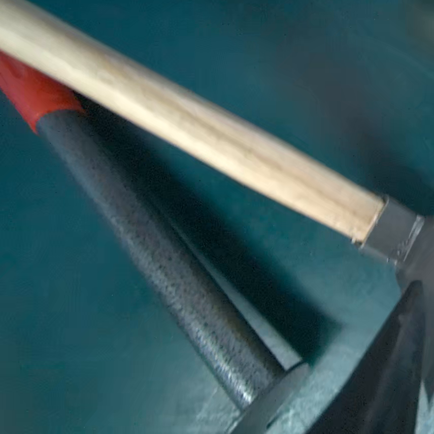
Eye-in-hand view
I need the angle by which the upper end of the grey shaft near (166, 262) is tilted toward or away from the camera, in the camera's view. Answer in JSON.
{"direction": "away", "degrees": 34}

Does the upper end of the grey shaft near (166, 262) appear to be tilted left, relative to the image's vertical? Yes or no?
yes

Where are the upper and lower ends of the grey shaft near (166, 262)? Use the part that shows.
(53, 112) and (265, 393)

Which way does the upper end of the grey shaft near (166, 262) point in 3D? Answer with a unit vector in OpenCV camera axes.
x=-0.51, y=-0.68, z=0.53

